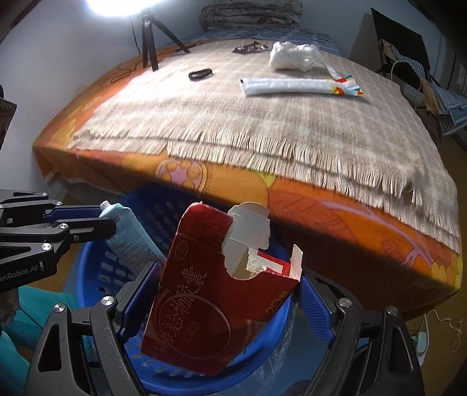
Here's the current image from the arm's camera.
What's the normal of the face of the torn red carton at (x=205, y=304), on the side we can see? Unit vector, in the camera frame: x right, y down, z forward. [0.00, 0.02, -1.00]
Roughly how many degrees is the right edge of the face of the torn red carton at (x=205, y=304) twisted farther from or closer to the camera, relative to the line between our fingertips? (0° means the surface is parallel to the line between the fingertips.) Closer by 3°
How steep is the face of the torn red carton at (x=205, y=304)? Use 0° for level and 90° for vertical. 31°
